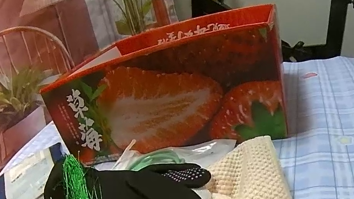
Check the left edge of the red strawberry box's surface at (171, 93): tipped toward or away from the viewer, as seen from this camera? Away from the viewer.
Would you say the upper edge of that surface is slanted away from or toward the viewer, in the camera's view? Toward the viewer.
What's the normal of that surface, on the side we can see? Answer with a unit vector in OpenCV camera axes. (-0.30, 0.42, -0.86)
